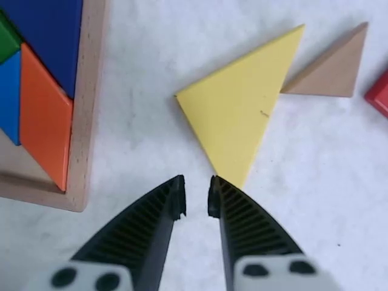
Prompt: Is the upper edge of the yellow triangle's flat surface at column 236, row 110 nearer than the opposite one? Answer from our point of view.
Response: Yes.

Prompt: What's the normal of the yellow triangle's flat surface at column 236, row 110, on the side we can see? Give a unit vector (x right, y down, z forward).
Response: [-0.01, 0.30, -0.96]

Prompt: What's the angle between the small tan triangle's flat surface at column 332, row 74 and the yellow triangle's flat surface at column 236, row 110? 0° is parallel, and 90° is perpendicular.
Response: 1°.

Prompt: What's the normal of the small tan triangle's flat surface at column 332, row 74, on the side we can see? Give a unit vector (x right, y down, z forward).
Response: [-0.01, 0.28, -0.96]

